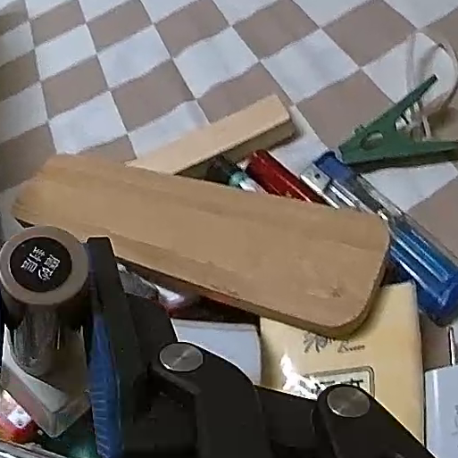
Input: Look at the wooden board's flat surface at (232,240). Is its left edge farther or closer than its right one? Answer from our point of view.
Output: farther
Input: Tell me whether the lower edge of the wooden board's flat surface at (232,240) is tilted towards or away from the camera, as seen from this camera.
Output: towards
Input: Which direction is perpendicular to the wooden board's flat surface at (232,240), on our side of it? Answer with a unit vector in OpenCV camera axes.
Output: (-0.28, -0.55, -0.78)
